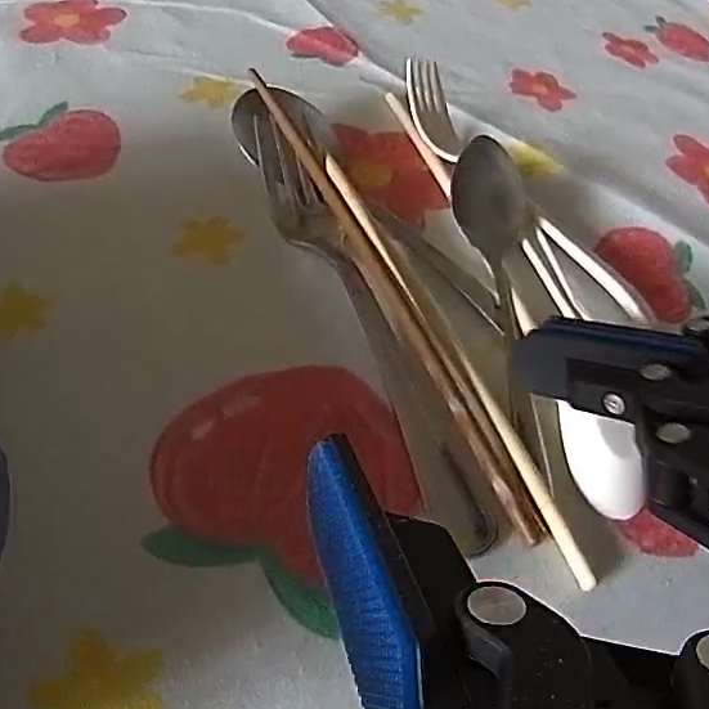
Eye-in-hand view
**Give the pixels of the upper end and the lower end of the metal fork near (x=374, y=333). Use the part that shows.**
(x=251, y=120) and (x=487, y=550)

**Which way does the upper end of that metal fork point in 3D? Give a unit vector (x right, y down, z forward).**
x=-0.41, y=-0.77, z=0.49

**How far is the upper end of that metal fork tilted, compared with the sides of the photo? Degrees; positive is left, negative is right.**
29

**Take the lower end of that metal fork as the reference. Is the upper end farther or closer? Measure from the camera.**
Farther

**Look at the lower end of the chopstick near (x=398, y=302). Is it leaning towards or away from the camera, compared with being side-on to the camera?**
Towards the camera

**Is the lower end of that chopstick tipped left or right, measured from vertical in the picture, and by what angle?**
31° right

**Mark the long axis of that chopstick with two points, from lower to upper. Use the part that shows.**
(x=533, y=541) and (x=249, y=70)

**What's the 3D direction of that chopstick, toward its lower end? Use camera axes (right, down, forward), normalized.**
x=0.44, y=0.79, z=-0.42

